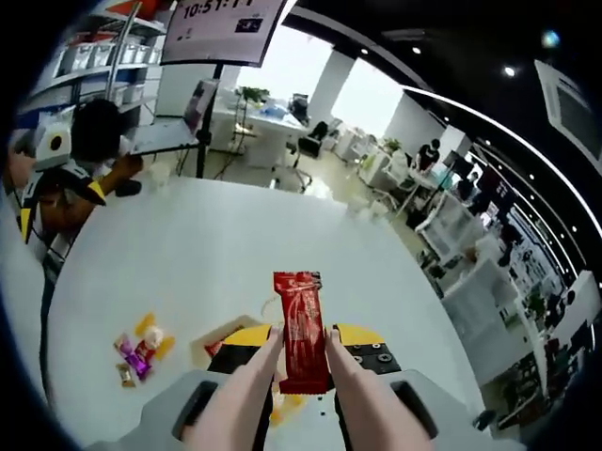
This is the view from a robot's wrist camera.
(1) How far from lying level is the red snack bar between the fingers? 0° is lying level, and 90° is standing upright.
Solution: 3 degrees
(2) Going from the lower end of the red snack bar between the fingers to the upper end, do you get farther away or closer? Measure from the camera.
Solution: farther away
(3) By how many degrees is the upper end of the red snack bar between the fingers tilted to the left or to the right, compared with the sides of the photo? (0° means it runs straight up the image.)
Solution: left by 7 degrees
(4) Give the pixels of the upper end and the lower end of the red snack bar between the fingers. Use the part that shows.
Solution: (295, 271) and (311, 394)
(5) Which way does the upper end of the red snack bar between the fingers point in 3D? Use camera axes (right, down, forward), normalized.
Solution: (-0.11, -0.68, 0.72)
